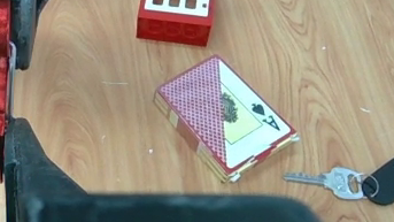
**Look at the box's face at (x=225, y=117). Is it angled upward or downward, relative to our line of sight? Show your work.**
Normal (right, down, forward): (0.14, -0.48, -0.86)
Result: upward

